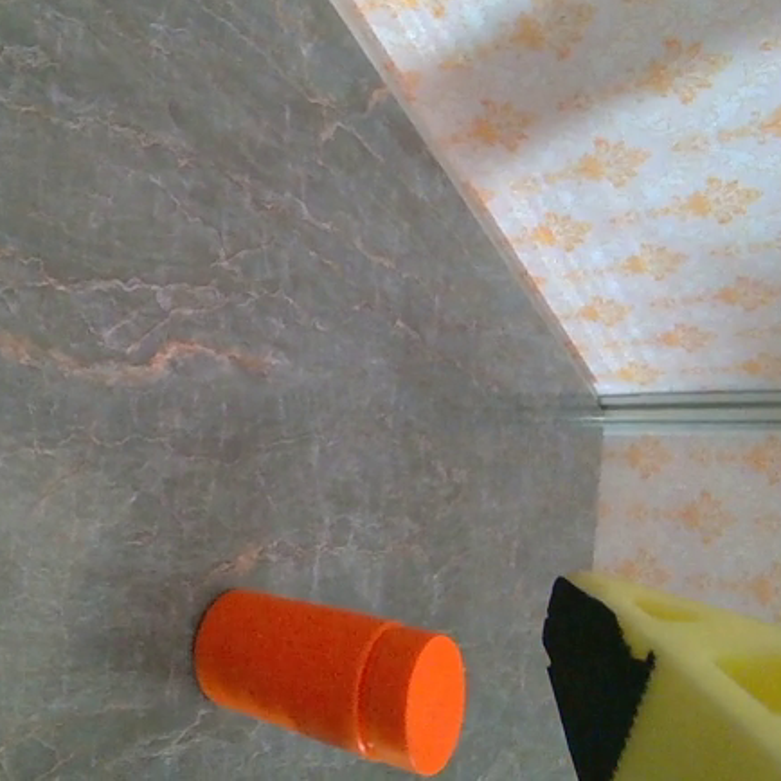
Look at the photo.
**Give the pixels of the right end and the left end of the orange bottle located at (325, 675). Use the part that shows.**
(462, 721) and (198, 633)

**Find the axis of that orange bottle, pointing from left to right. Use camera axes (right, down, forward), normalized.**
x=0.88, y=0.01, z=-0.48

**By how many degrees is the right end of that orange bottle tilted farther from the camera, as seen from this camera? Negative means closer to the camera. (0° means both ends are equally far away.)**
-32

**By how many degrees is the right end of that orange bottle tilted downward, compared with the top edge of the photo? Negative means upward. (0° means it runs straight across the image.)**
19

